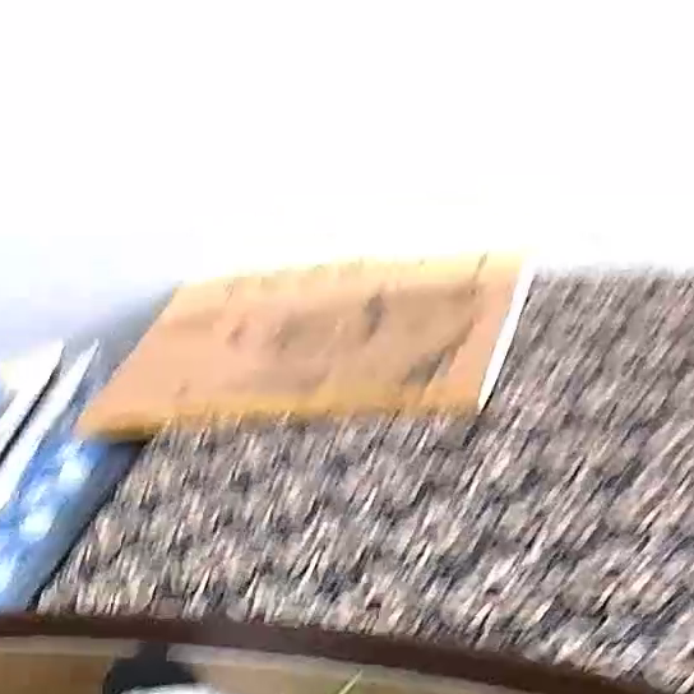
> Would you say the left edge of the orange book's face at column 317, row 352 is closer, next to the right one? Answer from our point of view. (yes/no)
no
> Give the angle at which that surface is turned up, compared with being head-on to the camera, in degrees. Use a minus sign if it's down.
60
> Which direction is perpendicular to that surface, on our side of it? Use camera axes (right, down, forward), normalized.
[-0.26, -0.83, -0.48]
